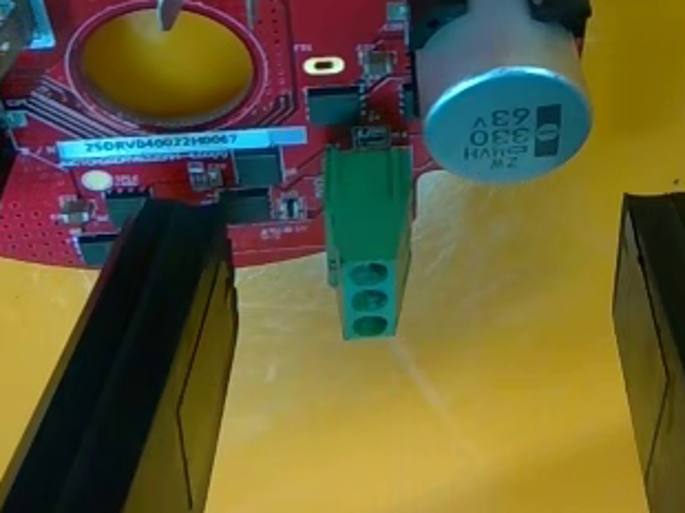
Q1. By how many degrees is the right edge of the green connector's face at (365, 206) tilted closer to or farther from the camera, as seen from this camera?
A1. 2 degrees closer

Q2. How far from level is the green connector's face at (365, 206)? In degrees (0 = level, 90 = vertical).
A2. 75 degrees

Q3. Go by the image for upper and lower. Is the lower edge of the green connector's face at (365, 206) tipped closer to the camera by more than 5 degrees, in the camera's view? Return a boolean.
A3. true

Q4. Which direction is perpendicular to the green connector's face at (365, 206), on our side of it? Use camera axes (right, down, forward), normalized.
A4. [-0.06, -0.44, -0.90]

